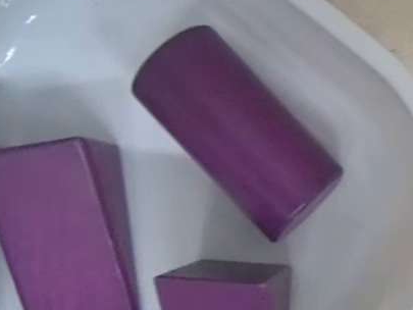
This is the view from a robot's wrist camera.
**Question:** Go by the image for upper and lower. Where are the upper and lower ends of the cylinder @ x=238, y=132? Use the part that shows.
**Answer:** x=159, y=46 and x=312, y=212

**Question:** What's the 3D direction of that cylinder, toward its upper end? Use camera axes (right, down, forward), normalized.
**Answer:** x=-0.64, y=-0.72, z=0.25

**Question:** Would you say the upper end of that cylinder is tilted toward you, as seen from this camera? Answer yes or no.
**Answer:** No.

